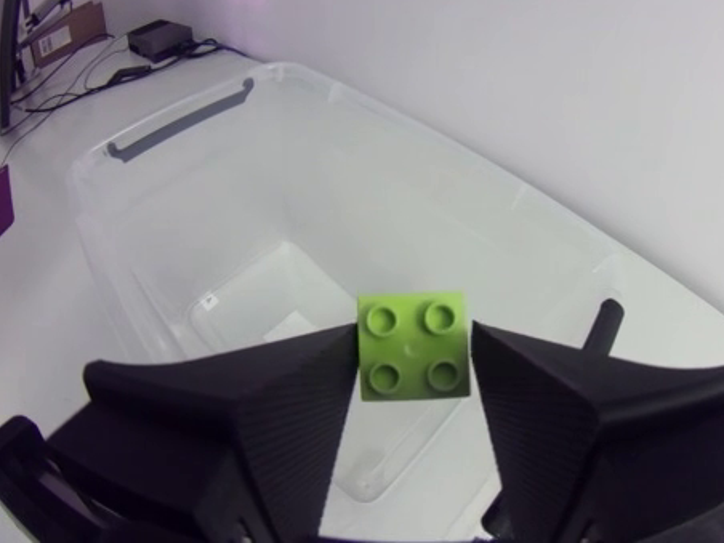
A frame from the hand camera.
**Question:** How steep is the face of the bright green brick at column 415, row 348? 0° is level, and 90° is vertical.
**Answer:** 32°

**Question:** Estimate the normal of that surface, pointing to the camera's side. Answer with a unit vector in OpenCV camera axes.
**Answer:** x=-0.13, y=-0.09, z=-0.99

